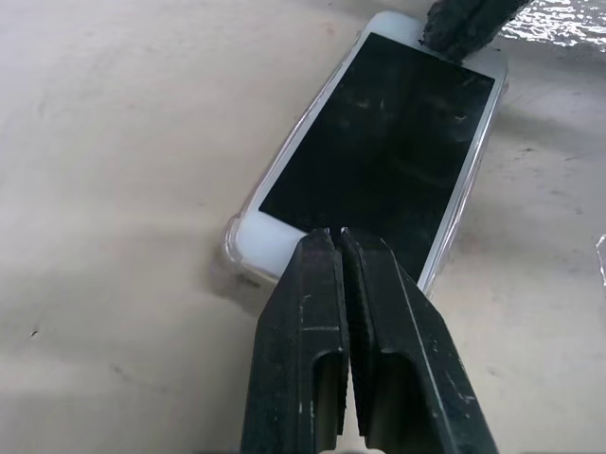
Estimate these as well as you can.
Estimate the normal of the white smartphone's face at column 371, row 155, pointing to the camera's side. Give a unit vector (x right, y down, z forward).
(0.11, -0.41, -0.90)
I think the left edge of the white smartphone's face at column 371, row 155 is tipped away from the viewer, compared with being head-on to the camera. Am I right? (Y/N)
N
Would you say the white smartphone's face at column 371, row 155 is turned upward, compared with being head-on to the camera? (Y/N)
Y
